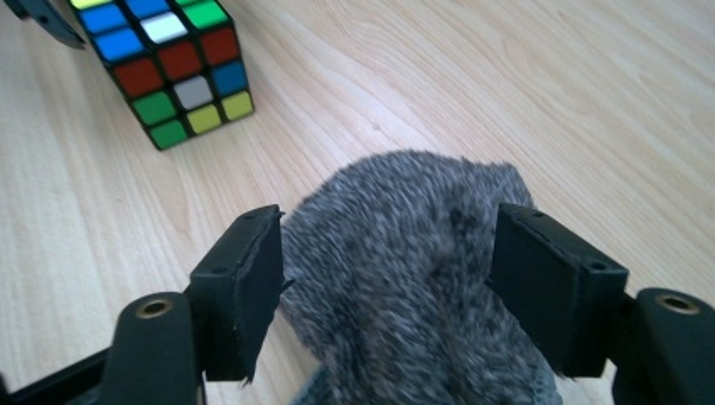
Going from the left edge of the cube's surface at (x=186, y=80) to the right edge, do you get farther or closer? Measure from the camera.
farther
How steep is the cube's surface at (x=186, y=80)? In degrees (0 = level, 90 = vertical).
85 degrees
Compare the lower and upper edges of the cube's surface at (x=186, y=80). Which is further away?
lower
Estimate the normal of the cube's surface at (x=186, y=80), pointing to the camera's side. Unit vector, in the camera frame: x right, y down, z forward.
x=0.58, y=0.69, z=-0.43
